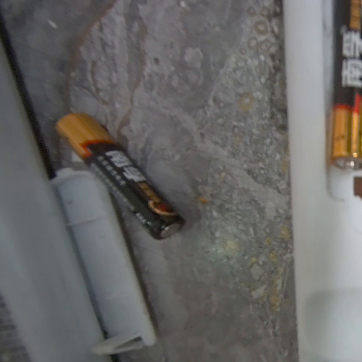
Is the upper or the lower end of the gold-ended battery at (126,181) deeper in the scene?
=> upper
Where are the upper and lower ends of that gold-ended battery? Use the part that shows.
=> (68,114) and (172,234)
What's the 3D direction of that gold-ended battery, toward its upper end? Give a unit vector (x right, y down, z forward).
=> (-0.53, -0.73, 0.43)
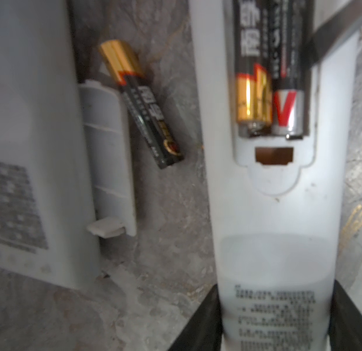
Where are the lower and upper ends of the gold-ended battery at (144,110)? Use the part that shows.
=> (170,165) and (110,40)
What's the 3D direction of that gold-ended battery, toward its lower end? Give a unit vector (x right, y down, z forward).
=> (0.41, 0.91, 0.07)
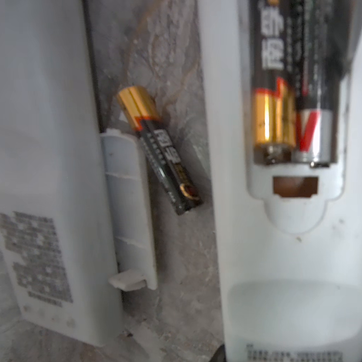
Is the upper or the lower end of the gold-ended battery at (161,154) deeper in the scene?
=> upper
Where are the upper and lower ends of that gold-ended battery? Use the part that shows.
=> (128,87) and (189,210)
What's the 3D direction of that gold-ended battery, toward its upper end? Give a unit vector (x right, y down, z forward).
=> (-0.42, -0.90, 0.14)
